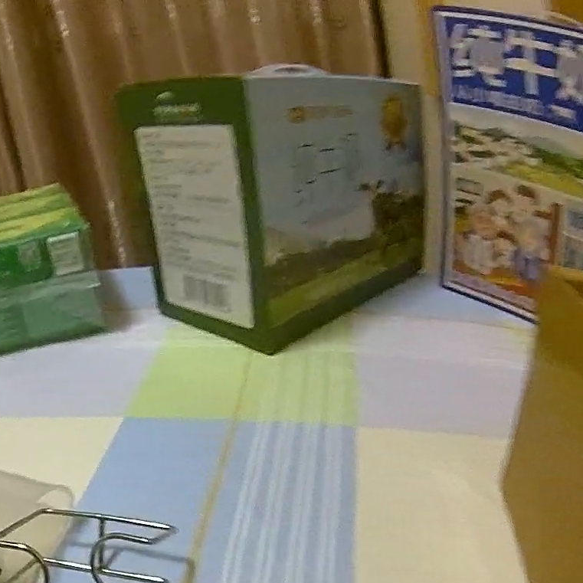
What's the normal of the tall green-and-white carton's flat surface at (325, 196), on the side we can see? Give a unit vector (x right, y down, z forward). x=0.79, y=0.21, z=-0.57
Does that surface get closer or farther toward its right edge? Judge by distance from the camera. Farther.
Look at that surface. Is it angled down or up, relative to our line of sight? Down.
